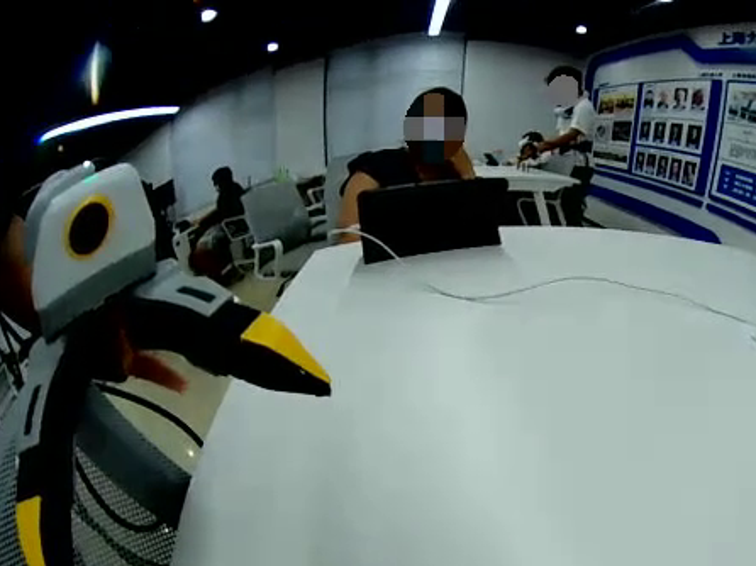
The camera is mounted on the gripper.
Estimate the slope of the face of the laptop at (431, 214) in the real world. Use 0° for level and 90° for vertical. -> 75°
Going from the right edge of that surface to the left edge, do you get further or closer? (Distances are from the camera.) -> closer
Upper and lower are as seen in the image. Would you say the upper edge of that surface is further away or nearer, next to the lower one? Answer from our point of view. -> nearer
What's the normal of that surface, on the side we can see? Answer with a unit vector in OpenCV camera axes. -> [0.16, 0.56, -0.82]
